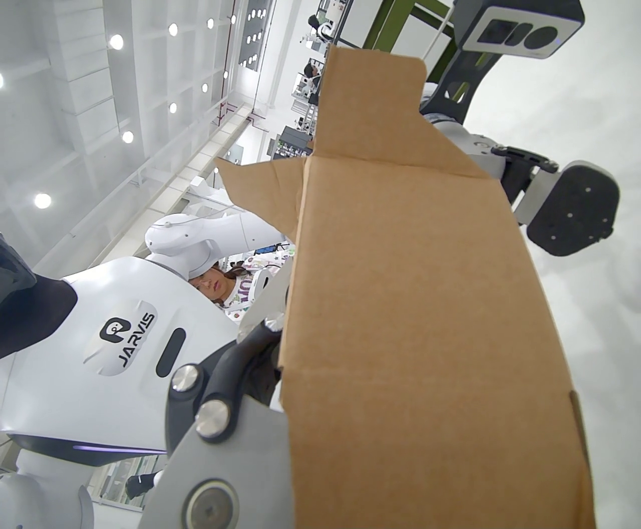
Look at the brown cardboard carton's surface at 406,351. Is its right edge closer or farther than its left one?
Farther

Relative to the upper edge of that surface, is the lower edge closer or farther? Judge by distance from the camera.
Closer

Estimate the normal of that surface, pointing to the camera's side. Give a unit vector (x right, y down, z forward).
[0.10, -0.48, -0.87]

